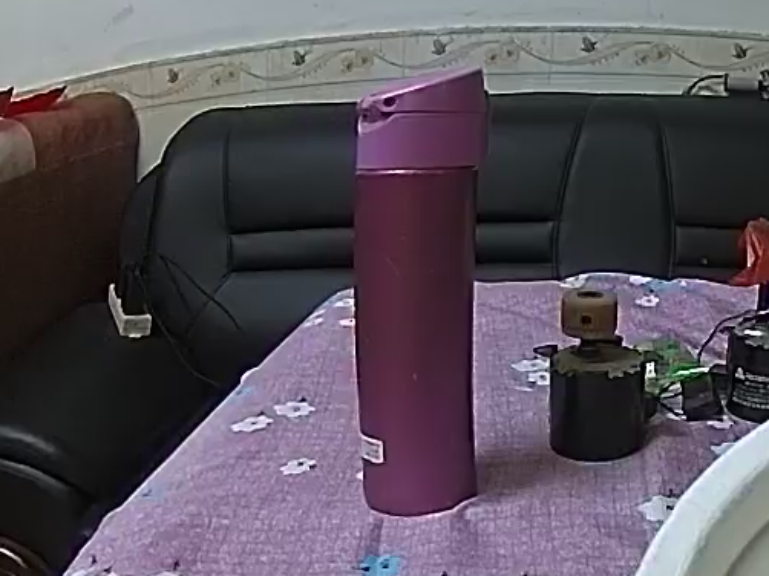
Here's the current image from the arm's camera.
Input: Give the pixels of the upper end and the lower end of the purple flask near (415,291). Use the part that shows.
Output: (428,69) and (420,515)
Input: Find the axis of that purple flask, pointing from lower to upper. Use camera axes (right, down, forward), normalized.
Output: x=-0.02, y=-0.99, z=-0.15
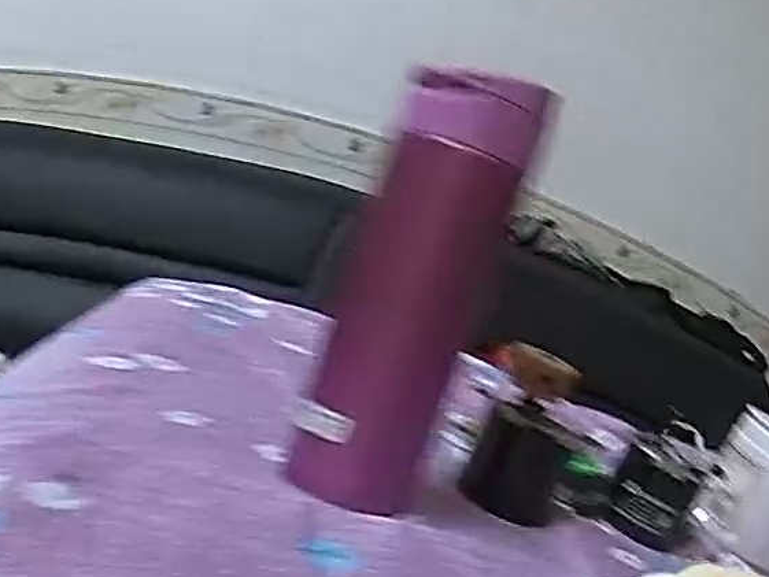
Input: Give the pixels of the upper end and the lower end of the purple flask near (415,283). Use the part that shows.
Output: (496,70) and (332,502)
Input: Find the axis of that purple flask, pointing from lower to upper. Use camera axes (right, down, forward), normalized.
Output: x=0.34, y=-0.94, z=-0.02
